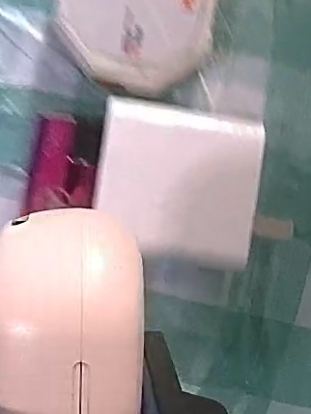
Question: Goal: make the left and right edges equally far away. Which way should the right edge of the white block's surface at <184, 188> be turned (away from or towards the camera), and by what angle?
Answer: Turn it 7 degrees towards the camera.

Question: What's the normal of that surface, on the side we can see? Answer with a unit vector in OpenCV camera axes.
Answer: [0.07, 0.04, -1.00]

